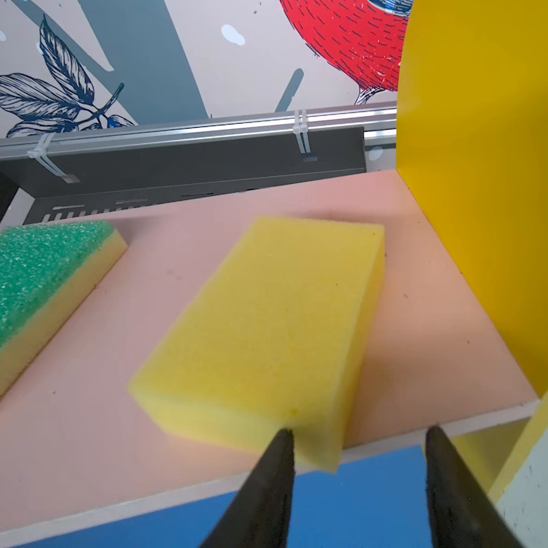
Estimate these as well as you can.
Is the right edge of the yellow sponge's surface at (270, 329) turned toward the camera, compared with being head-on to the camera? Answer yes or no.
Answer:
yes
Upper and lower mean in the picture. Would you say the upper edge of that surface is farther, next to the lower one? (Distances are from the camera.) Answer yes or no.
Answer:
yes
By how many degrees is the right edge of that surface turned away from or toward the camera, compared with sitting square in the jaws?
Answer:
toward by 3 degrees
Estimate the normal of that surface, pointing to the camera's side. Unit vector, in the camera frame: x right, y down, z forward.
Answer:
x=-0.22, y=-0.72, z=-0.66
